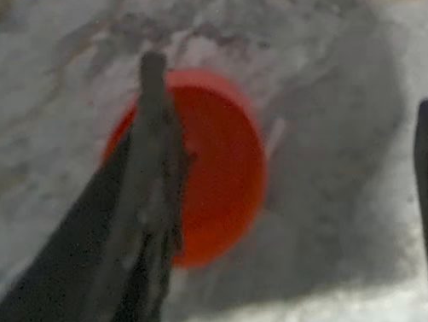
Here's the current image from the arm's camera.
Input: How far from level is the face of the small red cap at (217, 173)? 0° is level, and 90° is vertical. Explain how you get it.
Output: Normal (right, down, forward): [-0.21, 0.35, -0.91]
Up: [-0.02, 0.44, -0.90]
Result: 12 degrees
